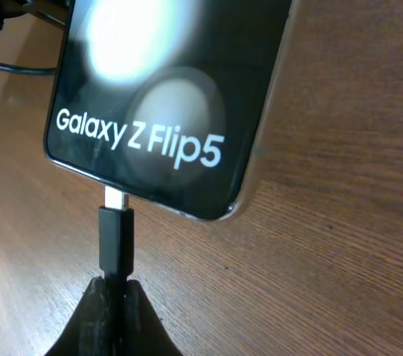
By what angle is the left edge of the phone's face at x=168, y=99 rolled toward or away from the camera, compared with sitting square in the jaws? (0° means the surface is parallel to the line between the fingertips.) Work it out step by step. Normal (right, down, forward): (-0.42, -0.07, -0.91)
Line between the fingertips: (0.97, 0.01, 0.24)
Result: 38 deg away
